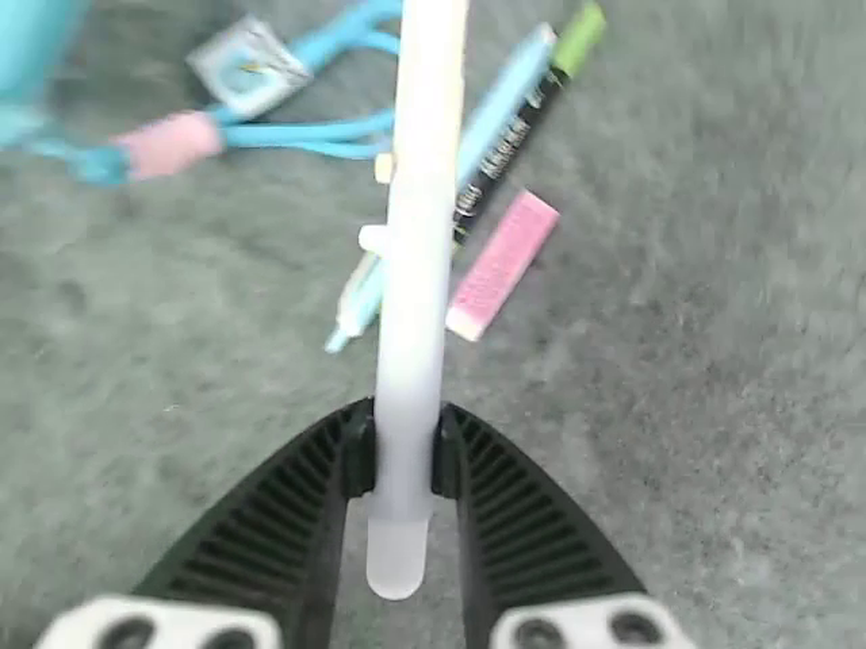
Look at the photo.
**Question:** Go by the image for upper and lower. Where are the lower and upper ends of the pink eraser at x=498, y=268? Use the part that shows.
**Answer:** x=455, y=333 and x=542, y=200

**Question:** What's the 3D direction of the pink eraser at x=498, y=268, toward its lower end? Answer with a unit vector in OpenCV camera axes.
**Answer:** x=-0.54, y=0.84, z=0.06

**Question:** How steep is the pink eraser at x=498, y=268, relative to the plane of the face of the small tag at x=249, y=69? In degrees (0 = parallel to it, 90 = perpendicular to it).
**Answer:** 6 deg

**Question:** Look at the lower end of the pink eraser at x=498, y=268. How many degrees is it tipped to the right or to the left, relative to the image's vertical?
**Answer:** to the left by 33 deg

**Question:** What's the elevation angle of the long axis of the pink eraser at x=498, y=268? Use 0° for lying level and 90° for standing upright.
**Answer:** 0 deg

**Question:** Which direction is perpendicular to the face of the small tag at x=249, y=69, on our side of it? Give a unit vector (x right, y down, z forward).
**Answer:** x=0.12, y=0.02, z=-0.99

